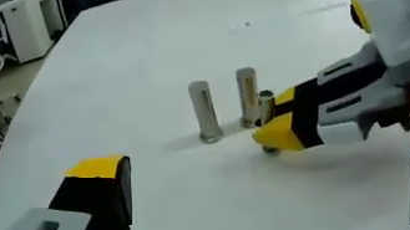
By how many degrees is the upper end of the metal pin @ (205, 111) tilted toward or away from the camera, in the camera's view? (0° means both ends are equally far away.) 36 degrees toward
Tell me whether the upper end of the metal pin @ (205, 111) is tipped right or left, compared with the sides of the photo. left
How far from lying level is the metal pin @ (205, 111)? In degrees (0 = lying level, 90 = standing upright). 88 degrees
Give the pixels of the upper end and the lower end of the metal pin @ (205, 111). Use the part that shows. (196, 81) and (214, 141)
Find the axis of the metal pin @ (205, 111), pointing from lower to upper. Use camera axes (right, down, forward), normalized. (-0.22, -0.77, -0.59)
